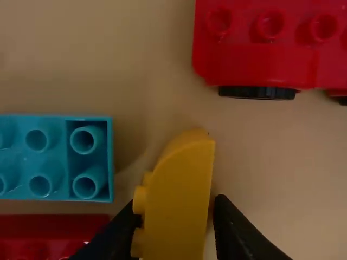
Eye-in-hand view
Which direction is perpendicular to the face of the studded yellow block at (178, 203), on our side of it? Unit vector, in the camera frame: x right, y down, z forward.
x=0.00, y=0.10, z=-0.99
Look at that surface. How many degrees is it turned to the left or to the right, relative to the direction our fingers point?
right by 1 degree
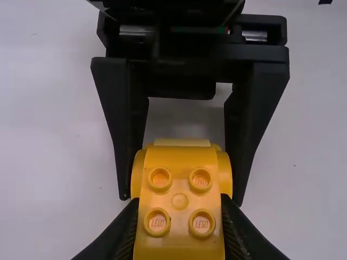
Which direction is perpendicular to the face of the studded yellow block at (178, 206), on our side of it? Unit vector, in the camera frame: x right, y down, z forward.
x=-0.02, y=-0.58, z=-0.82
